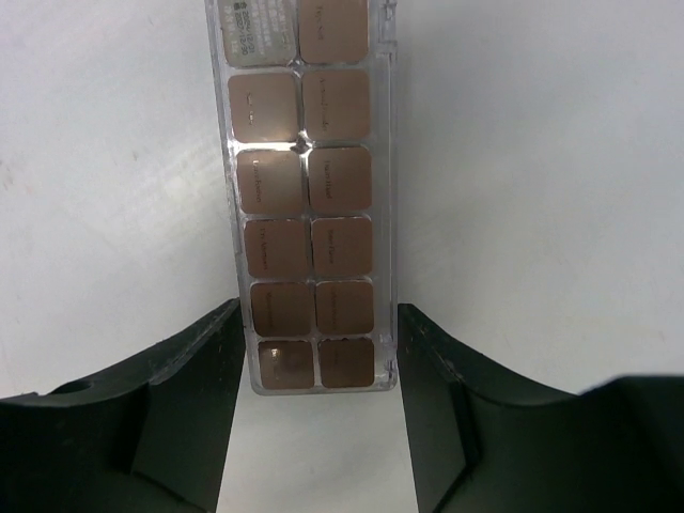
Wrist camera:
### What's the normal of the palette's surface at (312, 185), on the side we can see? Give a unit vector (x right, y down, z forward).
[0.05, 0.31, -0.95]

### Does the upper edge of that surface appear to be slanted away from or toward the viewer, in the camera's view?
Toward

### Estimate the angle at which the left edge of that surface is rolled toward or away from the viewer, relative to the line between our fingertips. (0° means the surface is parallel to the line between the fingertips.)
Toward by 3 degrees

